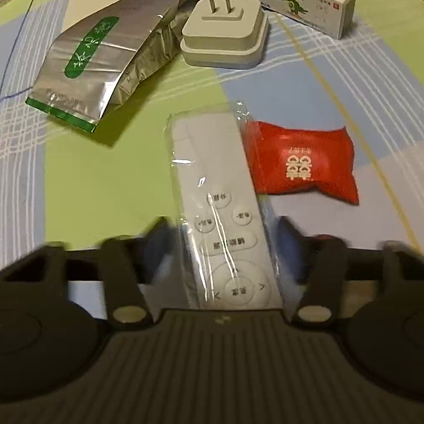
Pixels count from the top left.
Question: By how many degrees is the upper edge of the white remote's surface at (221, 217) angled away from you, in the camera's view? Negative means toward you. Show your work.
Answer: Normal (right, down, forward): x=-0.12, y=-0.29, z=-0.95
Result: 16

